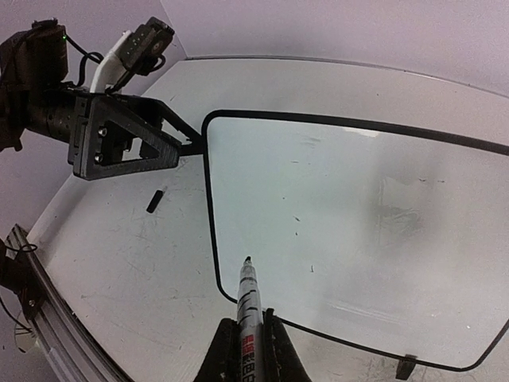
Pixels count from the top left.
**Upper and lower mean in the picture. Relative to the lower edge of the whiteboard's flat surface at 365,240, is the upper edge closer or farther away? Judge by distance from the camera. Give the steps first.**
Normal (right, down, forward): (-0.51, 0.36, -0.78)
Result: Closer.

